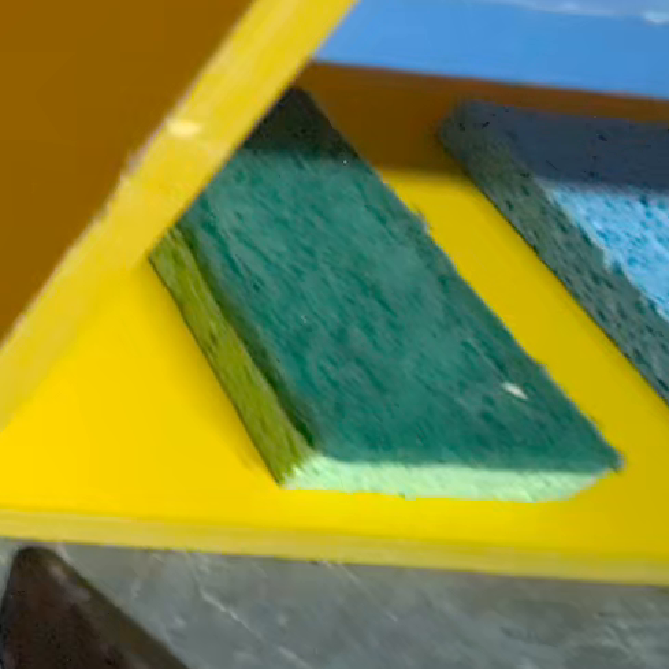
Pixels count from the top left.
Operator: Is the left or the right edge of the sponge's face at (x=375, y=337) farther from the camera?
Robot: The right edge
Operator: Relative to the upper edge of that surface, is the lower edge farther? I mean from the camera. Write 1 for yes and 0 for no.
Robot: 0
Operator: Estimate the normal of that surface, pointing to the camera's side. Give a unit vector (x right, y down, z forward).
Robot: (0.56, -0.58, -0.58)
